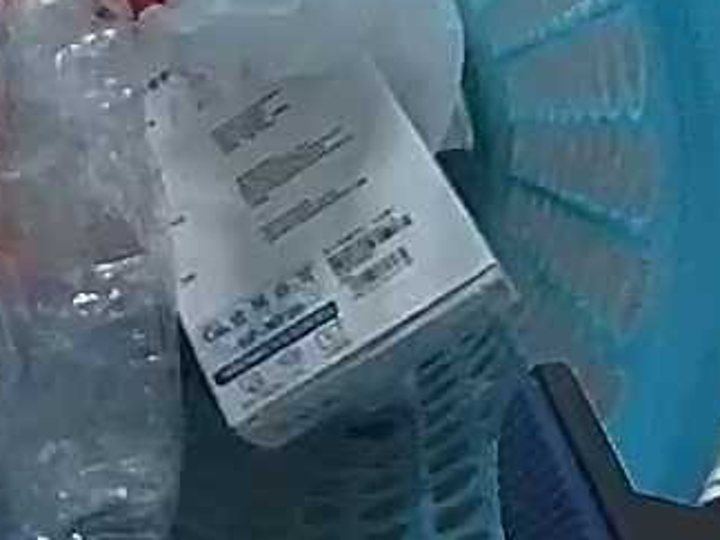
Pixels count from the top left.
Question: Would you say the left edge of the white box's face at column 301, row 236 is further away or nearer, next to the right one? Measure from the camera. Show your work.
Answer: Normal (right, down, forward): [-0.30, -0.24, -0.92]
Result: further away

